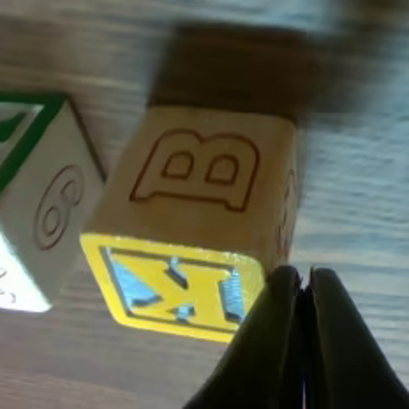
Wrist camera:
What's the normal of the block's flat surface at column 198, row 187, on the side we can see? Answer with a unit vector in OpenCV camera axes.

[-0.13, -0.57, -0.81]

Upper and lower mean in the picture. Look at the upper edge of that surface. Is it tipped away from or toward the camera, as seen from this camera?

Away from the camera.

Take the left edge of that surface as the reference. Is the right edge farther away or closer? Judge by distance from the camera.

Closer.

